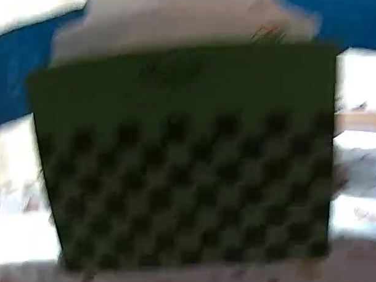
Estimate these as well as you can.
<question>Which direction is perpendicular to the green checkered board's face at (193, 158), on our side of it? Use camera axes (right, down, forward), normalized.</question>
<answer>(-0.09, 0.24, -0.97)</answer>
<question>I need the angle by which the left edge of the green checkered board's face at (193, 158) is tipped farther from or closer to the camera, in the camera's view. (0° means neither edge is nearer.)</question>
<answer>Farther from the camera by 5°</answer>
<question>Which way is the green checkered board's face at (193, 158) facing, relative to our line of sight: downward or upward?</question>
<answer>Downward</answer>
